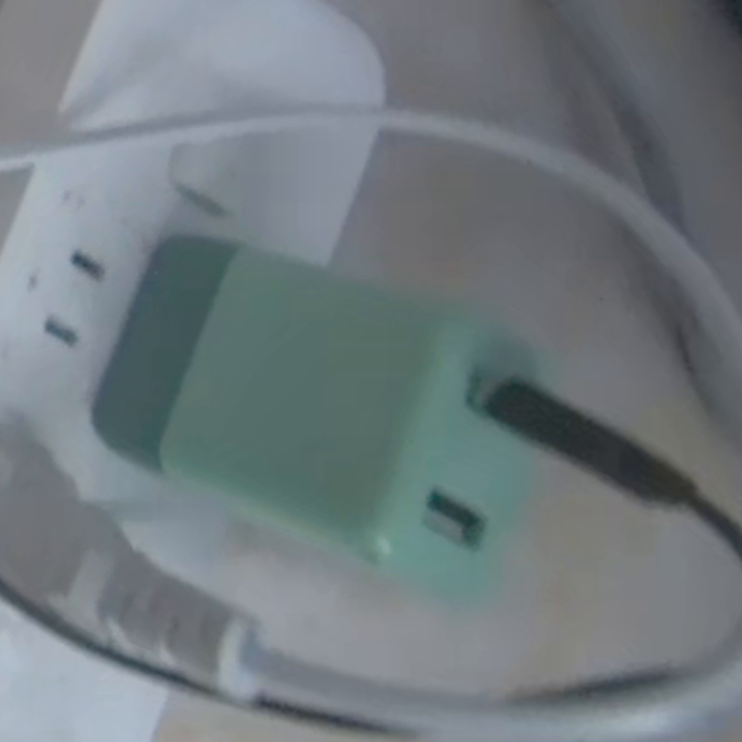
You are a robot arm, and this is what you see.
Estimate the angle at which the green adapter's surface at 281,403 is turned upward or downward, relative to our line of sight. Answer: Upward by 18°.
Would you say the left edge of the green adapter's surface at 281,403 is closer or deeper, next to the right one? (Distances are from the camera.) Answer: Deeper.
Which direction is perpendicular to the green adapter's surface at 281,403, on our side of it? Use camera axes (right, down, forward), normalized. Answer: [-0.45, -0.29, -0.85]
